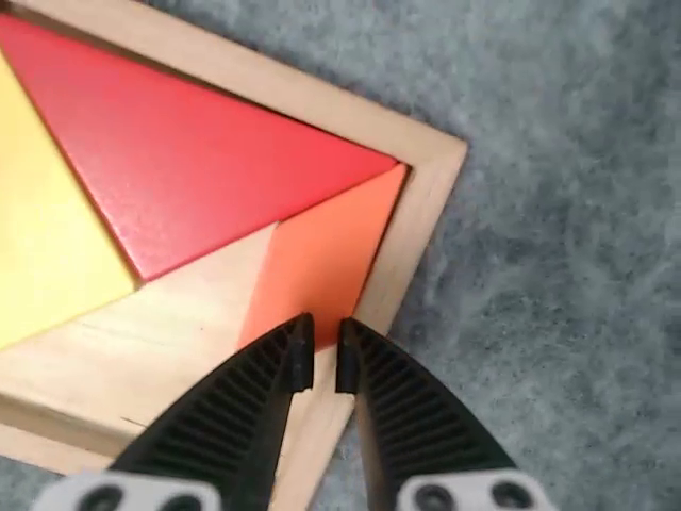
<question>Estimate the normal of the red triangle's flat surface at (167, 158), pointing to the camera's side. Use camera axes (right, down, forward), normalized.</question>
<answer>x=-0.02, y=0.23, z=-0.97</answer>
